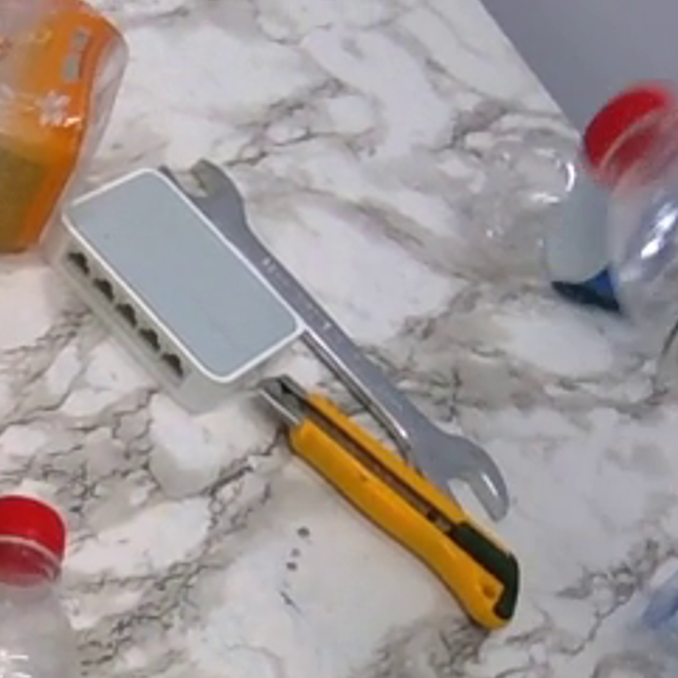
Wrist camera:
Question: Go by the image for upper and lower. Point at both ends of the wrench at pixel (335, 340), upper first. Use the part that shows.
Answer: (173, 157) and (494, 523)

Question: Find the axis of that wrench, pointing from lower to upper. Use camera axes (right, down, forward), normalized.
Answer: (-0.65, -0.74, 0.16)

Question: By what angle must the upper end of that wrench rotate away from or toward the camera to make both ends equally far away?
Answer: Turn it 10 degrees toward the camera.

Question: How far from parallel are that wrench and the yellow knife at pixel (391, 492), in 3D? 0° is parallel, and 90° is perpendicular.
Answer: 11 degrees.

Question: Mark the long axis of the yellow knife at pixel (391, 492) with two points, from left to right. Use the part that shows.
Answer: (264, 383) and (523, 606)

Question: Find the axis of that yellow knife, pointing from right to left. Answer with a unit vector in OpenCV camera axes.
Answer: (-0.76, -0.65, 0.03)

